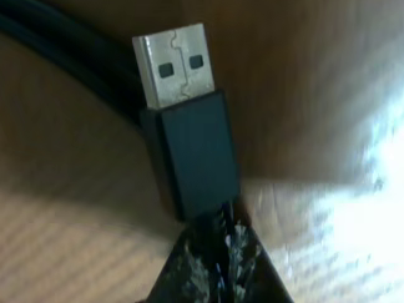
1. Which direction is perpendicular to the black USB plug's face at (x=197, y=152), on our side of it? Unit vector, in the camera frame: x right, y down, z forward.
[0.42, 0.18, -0.89]
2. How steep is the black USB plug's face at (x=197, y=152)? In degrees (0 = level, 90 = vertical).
37°
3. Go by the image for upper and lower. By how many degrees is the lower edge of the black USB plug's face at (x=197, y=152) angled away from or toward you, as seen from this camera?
12° away
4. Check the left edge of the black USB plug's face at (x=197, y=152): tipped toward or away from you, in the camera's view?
toward
